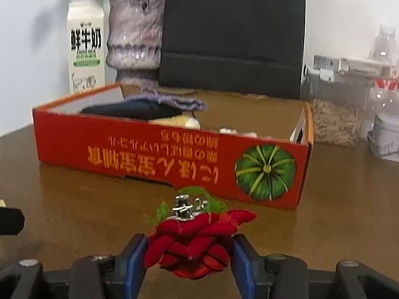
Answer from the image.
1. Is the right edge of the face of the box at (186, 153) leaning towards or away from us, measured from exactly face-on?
Towards.
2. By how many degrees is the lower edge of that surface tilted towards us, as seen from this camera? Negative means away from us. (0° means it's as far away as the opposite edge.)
-22
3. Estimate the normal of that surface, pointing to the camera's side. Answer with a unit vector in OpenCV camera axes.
(-0.29, 0.35, -0.89)
